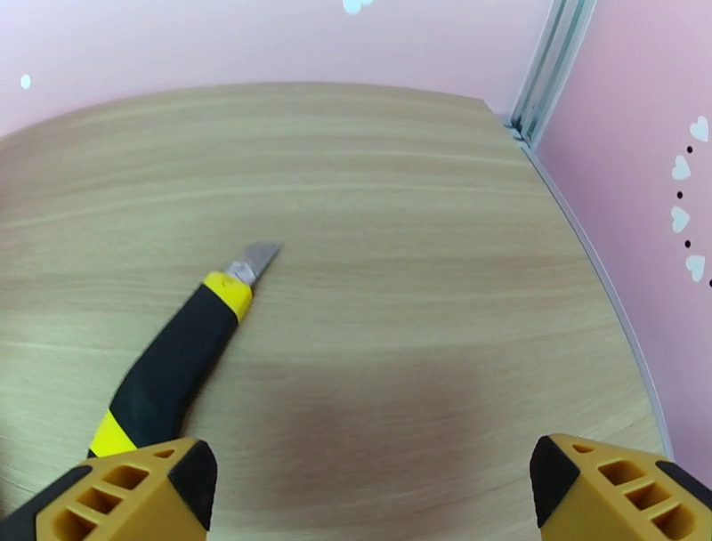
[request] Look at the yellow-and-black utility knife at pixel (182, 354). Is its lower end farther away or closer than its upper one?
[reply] closer
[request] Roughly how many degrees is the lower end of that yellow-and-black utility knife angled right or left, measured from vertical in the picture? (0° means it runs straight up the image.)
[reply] 36 degrees left
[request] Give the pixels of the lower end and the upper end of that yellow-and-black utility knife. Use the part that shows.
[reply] (106, 470) and (273, 239)
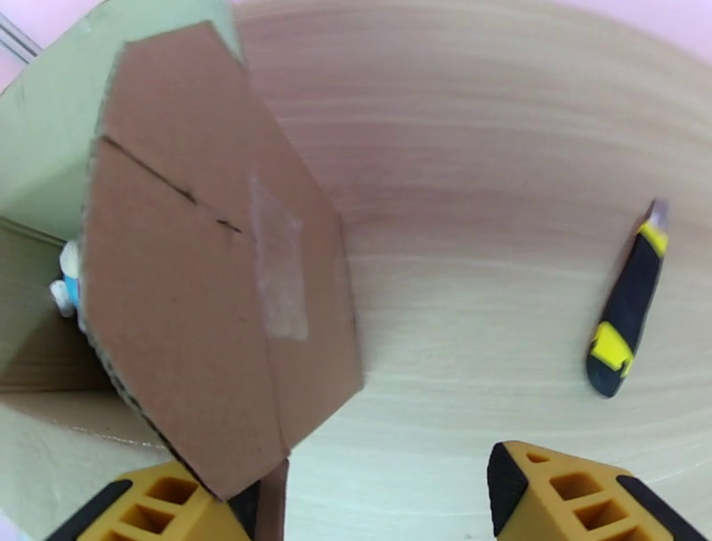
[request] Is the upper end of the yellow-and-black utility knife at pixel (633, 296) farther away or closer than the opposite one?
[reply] farther away
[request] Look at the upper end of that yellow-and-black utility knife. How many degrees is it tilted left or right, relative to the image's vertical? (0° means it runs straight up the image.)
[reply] 19 degrees right
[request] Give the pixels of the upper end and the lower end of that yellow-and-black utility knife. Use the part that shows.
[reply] (660, 199) and (593, 390)
